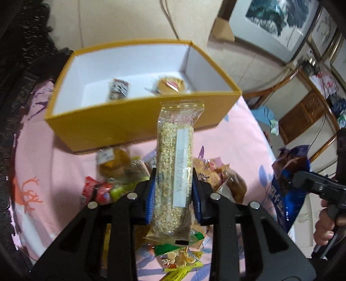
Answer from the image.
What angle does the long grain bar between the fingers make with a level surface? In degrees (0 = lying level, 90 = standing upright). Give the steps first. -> Ends: upper column 177, row 98; lower column 169, row 243
Axis, lower to upper (right, down, forward): [0.06, -0.96, 0.28]
Up: [0.19, -0.46, -0.87]
Result: 12 degrees
